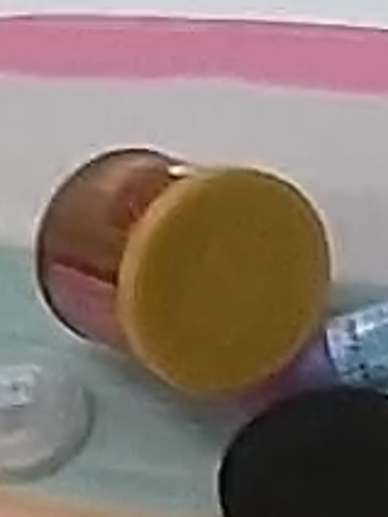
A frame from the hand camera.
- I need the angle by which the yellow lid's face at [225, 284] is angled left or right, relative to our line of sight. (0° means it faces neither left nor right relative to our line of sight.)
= right by 30 degrees
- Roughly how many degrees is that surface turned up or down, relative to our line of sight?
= down by 14 degrees
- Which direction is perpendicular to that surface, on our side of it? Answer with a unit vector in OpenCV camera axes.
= x=0.46, y=0.20, z=-0.86
